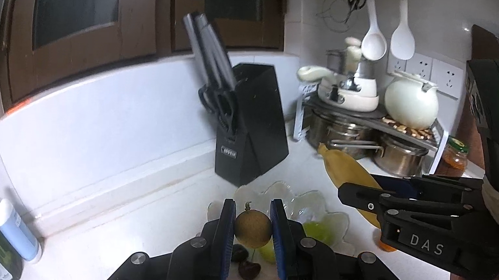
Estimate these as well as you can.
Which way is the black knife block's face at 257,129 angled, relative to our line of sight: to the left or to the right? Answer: To the right.
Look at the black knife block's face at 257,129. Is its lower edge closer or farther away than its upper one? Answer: Farther away.
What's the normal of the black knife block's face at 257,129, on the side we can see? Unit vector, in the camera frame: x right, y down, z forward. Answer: (0.71, 0.33, -0.62)
